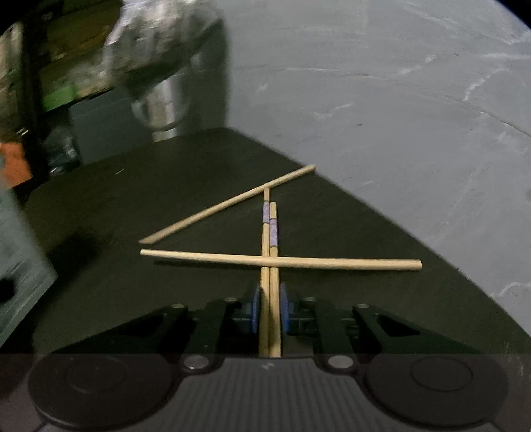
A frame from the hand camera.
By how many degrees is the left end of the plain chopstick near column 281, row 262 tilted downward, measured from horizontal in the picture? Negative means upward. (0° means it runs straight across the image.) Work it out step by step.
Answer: Ends: left column 140, row 252; right column 422, row 265
Result: -3
